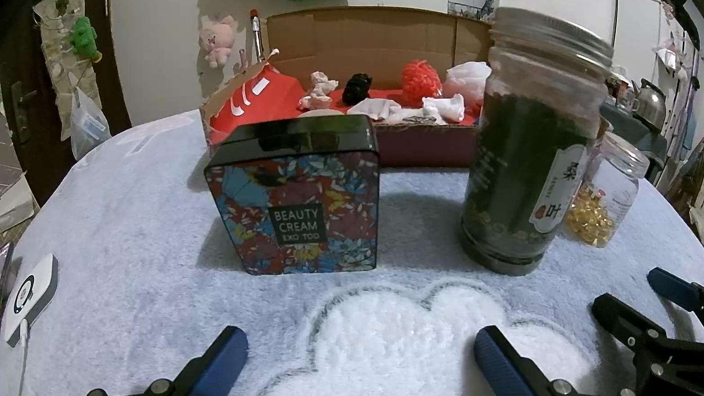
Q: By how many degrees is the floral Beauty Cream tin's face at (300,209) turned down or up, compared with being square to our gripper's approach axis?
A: 29° down
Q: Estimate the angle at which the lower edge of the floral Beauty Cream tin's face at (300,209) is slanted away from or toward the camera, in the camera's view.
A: 36° away from the camera
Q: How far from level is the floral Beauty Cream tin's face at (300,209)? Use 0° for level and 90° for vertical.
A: 88°
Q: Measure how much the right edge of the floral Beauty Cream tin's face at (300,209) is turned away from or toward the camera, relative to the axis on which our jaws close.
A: 3° away from the camera
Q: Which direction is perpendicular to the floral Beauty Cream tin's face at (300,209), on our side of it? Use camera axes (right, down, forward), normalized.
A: x=0.04, y=0.56, z=-0.83
